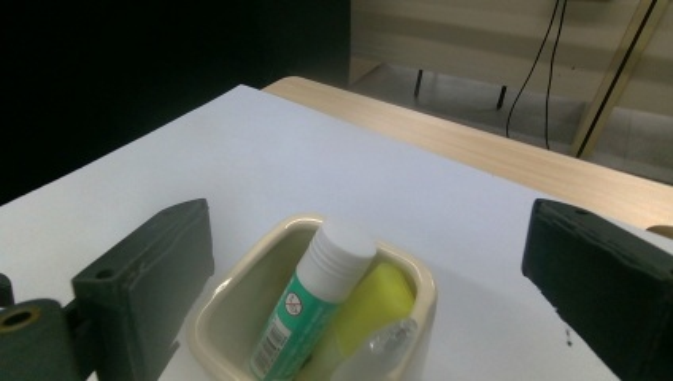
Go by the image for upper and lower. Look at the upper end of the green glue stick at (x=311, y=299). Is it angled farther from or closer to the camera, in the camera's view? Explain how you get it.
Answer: Ends: upper (x=355, y=229); lower (x=261, y=380)
Axis, lower to upper (right, down, forward): [0.47, -0.82, -0.33]
Result: closer
